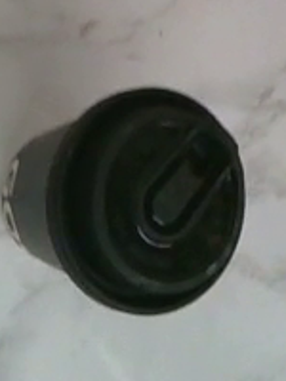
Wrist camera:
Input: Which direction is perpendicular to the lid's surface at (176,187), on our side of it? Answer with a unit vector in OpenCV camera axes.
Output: x=0.42, y=0.05, z=-0.91
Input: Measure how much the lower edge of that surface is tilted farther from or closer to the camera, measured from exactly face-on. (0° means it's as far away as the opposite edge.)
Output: Farther from the camera by 3 degrees
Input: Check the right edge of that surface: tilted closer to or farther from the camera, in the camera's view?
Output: Farther from the camera
